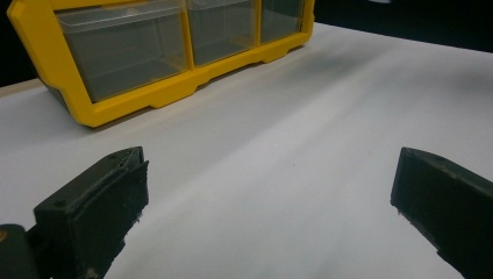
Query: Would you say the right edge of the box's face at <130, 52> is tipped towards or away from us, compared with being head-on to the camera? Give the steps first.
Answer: Normal (right, down, forward): x=0.73, y=0.47, z=-0.49
Result: Away.
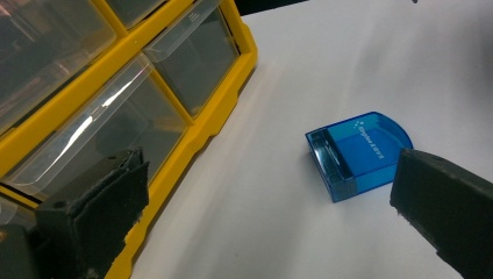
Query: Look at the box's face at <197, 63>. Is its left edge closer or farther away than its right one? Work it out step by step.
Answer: Normal (right, down, forward): x=0.84, y=0.06, z=-0.54
Result: Closer.
